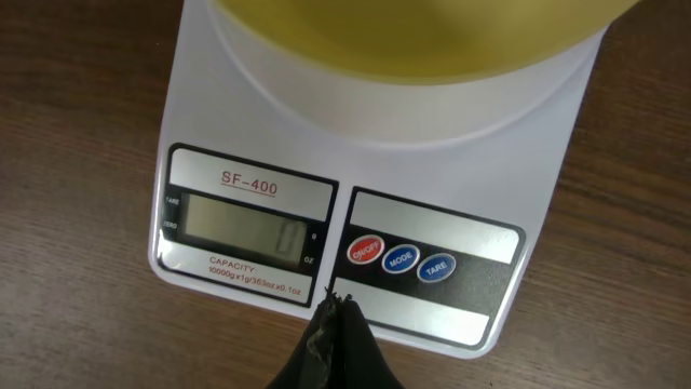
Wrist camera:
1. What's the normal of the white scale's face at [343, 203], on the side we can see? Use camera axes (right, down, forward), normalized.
x=-0.09, y=0.20, z=-0.98
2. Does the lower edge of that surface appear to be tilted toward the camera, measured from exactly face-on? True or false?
false
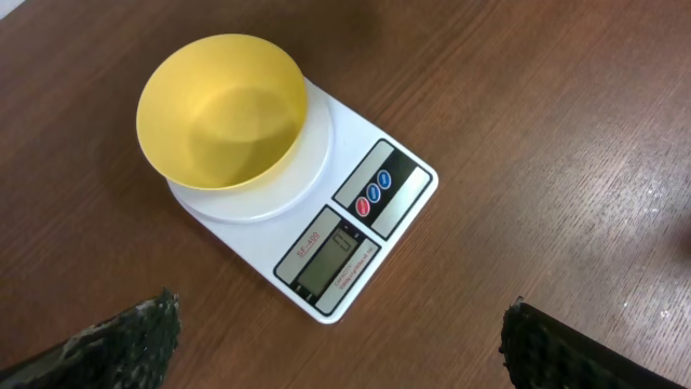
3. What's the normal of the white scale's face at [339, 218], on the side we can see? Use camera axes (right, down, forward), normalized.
x=0.04, y=-0.23, z=-0.97
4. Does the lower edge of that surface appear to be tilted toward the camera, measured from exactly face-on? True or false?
true
